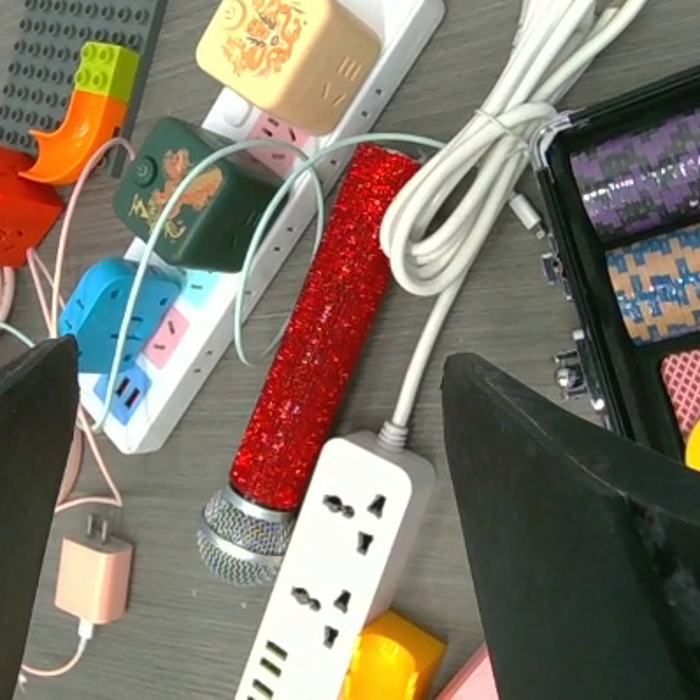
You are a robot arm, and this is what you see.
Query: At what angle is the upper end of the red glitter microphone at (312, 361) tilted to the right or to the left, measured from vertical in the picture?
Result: right by 20°
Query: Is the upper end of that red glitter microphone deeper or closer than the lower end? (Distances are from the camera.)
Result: closer
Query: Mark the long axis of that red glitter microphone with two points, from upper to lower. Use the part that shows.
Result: (390, 149) and (231, 582)
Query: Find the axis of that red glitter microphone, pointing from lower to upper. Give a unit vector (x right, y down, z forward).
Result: [0.35, -0.93, -0.13]
